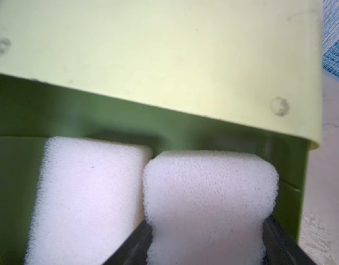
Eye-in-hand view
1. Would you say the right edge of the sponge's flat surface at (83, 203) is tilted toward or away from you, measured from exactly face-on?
Toward.
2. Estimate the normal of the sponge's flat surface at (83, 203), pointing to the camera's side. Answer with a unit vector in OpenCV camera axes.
[-0.21, -0.08, -0.97]
